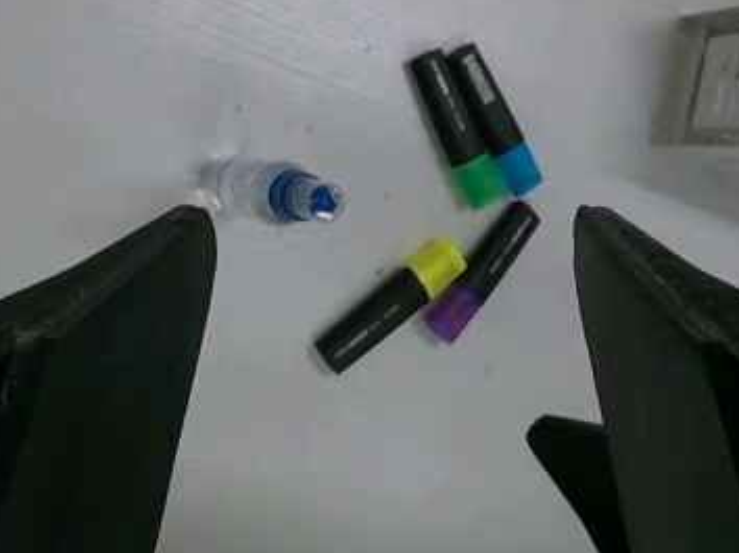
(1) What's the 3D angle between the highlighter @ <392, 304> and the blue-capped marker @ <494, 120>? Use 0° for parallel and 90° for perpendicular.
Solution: 88 degrees
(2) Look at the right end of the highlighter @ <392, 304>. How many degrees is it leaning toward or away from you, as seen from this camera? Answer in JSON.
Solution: {"direction": "away", "degrees": 16}
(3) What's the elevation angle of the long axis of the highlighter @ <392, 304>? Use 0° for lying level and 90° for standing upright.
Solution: 1 degree
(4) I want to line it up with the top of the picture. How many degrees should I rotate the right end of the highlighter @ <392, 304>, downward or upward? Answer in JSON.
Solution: {"turn": "down", "degrees": 39}
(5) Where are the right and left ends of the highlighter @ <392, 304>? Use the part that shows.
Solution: <457, 250> and <324, 359>
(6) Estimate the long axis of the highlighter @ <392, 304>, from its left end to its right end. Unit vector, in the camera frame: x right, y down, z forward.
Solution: [0.76, -0.59, 0.27]
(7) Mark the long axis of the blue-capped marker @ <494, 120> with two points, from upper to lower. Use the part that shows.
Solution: <459, 48> and <530, 192>
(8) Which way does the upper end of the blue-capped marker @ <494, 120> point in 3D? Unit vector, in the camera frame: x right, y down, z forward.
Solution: [-0.47, -0.82, -0.34]
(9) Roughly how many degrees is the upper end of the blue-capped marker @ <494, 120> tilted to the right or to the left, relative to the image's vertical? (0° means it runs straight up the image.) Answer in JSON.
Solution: {"direction": "left", "degrees": 26}
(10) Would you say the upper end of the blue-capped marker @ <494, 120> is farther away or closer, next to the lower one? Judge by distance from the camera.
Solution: closer
